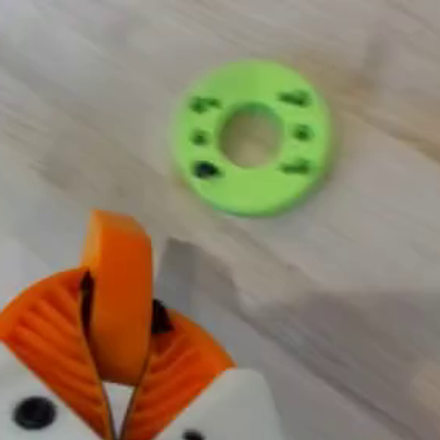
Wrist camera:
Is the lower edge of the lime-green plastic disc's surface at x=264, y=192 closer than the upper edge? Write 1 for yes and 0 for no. 1
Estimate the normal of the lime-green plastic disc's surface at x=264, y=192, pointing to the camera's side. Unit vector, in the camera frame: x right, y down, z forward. [-0.07, -0.13, -0.99]
